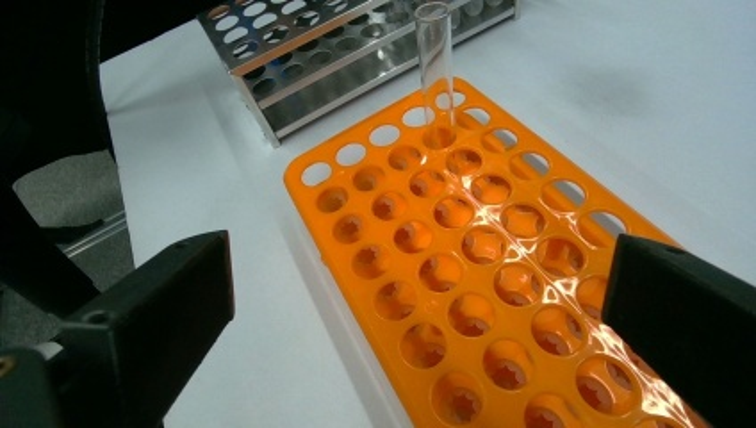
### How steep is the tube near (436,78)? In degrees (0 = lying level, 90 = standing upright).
89 deg.

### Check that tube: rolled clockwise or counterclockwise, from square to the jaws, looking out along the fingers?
Counterclockwise.

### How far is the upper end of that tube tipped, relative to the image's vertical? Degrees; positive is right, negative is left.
-4

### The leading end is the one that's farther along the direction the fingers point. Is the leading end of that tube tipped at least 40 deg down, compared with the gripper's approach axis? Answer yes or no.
Yes.

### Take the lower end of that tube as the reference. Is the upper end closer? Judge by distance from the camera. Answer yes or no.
Yes.

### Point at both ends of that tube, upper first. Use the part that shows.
(431,2) and (441,147)

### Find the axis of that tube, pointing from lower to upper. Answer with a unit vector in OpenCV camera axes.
(-0.18, -0.56, -0.81)

